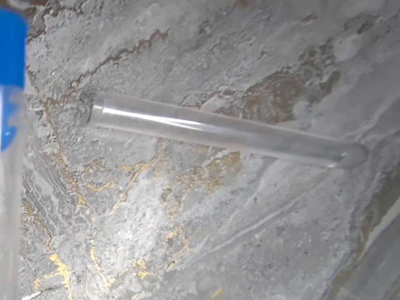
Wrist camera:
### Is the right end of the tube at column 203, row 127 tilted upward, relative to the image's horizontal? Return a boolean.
False

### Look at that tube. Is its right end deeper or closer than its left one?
Deeper

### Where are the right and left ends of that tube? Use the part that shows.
column 367, row 157 and column 91, row 107

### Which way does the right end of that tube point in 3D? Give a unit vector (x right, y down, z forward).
[0.77, 0.22, 0.60]

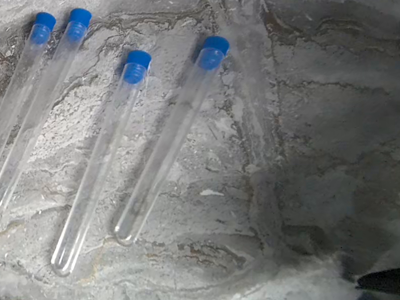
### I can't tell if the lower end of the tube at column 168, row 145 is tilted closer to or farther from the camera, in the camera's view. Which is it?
Closer

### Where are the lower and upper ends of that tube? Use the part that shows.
column 120, row 243 and column 221, row 37

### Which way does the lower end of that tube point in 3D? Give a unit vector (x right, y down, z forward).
[-0.36, 0.84, -0.41]

